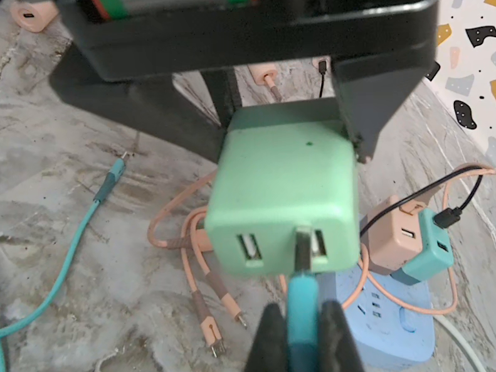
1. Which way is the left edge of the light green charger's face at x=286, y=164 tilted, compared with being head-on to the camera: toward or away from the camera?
Away from the camera.
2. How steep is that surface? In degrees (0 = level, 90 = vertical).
43 degrees.
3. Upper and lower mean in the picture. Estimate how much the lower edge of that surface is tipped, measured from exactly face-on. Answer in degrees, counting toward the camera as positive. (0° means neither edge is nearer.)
45
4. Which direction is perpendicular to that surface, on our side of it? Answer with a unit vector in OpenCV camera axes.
[-0.25, -0.67, -0.70]
